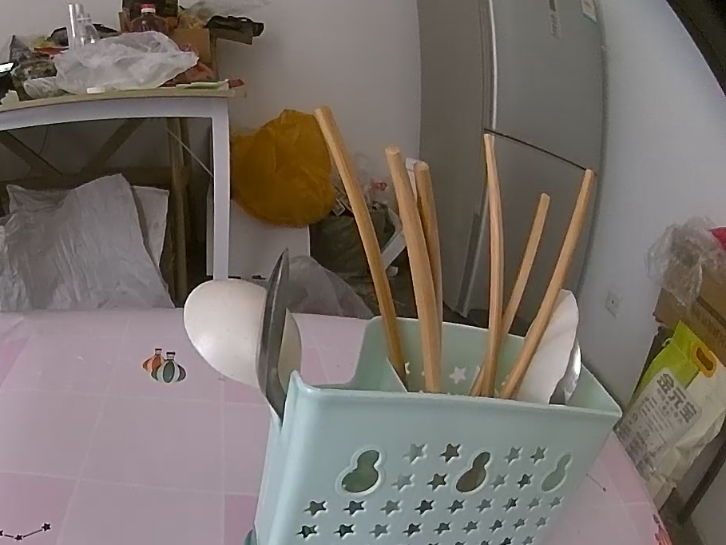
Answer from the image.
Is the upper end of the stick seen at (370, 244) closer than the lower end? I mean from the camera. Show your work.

Ends: upper (320, 107); lower (401, 386)
Axis, lower to upper (right, down, forward): x=-0.23, y=-0.94, z=-0.24
Result: yes

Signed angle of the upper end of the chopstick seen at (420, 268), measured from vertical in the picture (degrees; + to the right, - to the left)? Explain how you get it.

Ends: upper (392, 147); lower (434, 392)
Result: -10

